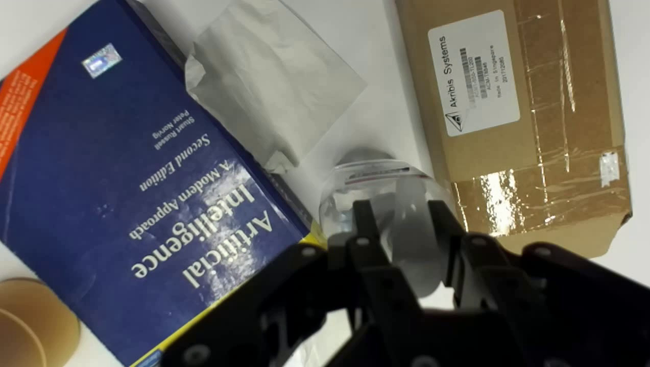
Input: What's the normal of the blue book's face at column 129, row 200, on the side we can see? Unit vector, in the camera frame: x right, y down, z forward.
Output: (0.03, 0.17, -0.98)
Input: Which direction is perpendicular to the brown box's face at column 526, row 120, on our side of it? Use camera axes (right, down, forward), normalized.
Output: (-0.02, 0.24, -0.97)
